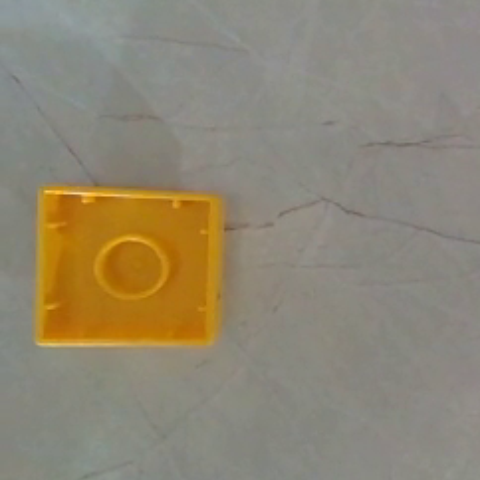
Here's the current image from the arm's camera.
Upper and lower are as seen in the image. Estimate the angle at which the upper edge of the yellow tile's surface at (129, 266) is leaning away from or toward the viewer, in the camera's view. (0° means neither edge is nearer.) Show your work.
Normal (right, down, forward): x=-0.14, y=0.07, z=-0.99
Result: 6 degrees toward

